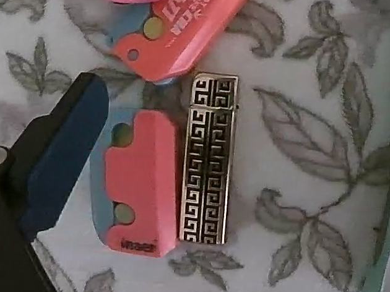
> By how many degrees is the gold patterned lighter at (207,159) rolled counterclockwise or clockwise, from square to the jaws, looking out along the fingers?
5 degrees CW
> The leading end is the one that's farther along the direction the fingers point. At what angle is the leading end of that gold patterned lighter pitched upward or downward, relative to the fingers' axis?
56 degrees up
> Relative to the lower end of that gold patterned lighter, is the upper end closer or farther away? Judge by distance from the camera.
closer
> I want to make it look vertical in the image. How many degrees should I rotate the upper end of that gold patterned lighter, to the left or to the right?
turn it 4 degrees left
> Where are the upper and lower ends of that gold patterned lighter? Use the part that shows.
(213,73) and (202,244)
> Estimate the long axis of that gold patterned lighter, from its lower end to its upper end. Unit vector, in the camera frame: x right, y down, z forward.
x=0.08, y=-0.99, z=-0.14
